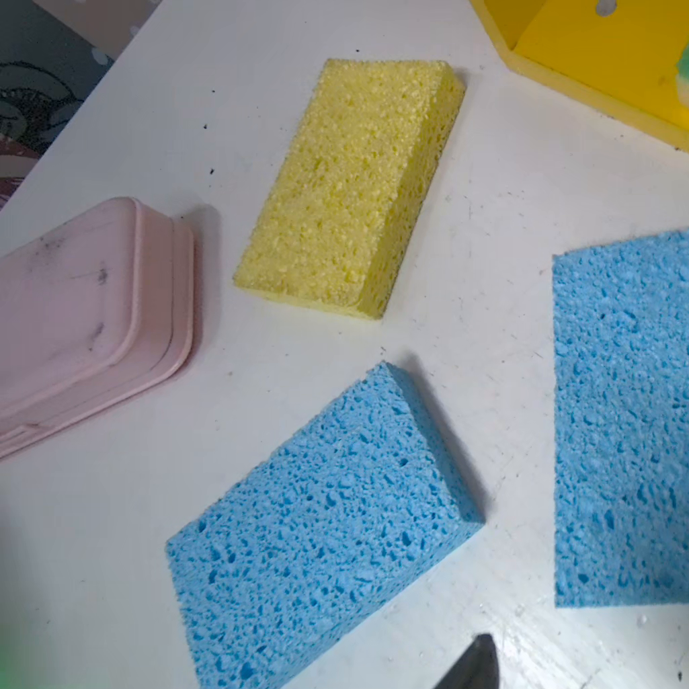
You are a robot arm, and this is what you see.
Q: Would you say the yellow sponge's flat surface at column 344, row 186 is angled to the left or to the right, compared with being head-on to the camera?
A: left
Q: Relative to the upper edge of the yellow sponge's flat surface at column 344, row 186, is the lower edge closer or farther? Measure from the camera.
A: closer
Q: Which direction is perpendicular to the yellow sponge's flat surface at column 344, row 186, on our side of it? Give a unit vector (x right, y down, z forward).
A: x=-0.69, y=-0.31, z=-0.65
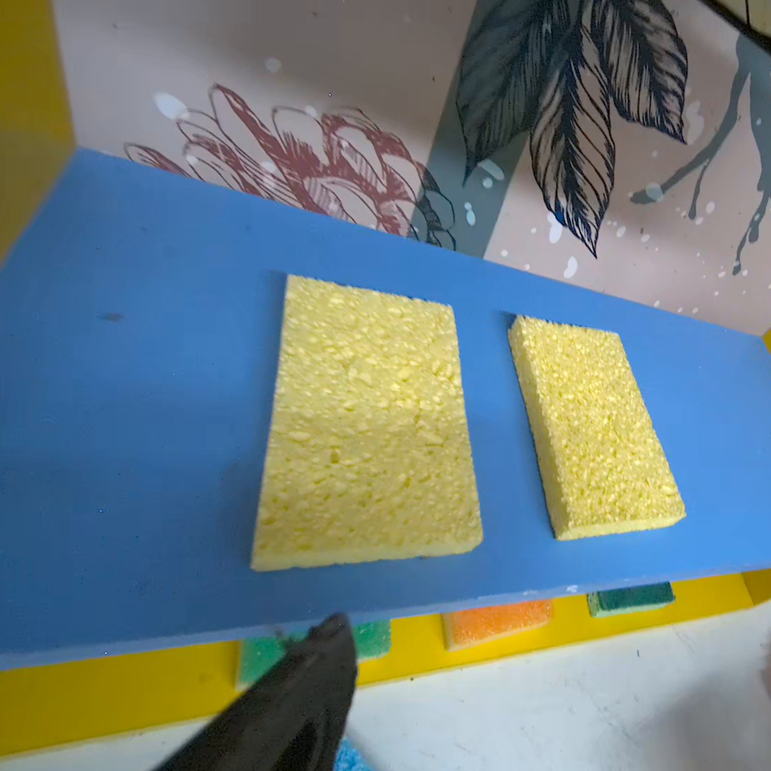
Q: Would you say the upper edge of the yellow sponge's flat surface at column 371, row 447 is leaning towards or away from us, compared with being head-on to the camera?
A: away
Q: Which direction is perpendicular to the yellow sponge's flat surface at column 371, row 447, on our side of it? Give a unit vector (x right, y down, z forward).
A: x=0.22, y=-0.58, z=-0.79
